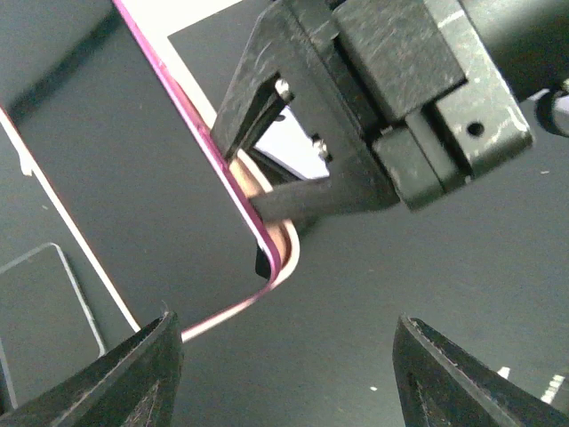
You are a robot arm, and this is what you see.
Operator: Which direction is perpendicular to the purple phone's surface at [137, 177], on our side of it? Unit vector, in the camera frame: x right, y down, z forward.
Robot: x=-0.24, y=0.11, z=-0.96
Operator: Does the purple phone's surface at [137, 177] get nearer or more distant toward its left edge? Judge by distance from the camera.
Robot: more distant
